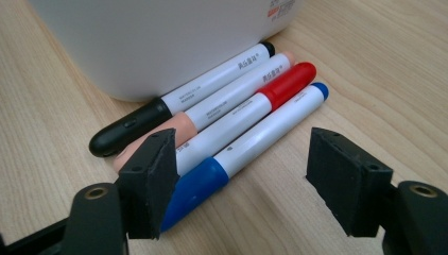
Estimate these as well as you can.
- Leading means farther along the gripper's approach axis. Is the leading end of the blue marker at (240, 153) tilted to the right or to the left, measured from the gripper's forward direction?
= To the right
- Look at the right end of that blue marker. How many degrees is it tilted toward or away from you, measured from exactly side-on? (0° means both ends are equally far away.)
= 24° away from me
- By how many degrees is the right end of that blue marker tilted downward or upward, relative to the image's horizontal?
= 38° upward
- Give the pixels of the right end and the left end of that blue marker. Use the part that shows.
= (325, 86) and (154, 220)
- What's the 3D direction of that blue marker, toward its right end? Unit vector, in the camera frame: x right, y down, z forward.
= [0.76, -0.54, 0.35]
